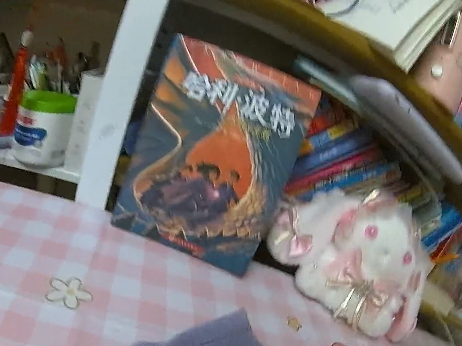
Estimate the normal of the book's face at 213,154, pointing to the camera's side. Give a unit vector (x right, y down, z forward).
x=0.05, y=0.06, z=-1.00
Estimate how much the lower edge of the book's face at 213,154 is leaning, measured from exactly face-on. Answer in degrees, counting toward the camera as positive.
0
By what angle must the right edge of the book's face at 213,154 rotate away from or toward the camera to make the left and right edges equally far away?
0°
